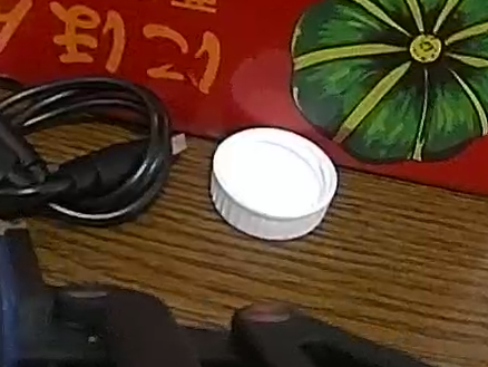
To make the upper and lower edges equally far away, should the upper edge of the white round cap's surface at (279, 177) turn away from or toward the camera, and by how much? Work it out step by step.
Normal (right, down, forward): (0.18, -0.67, -0.72)
Result: turn it 44 deg toward the camera
